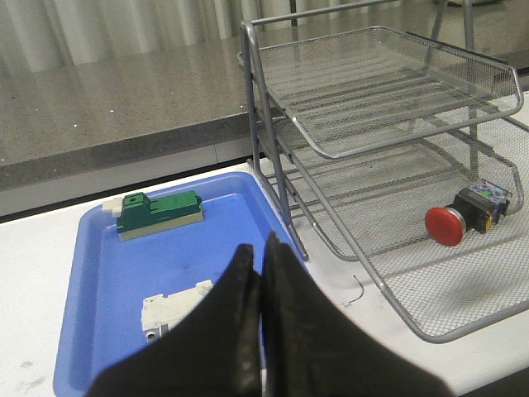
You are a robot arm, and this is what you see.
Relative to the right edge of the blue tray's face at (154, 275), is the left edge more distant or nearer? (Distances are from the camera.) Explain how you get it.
Normal (right, down, forward): x=-0.12, y=-0.83, z=-0.55
Result: More distant.
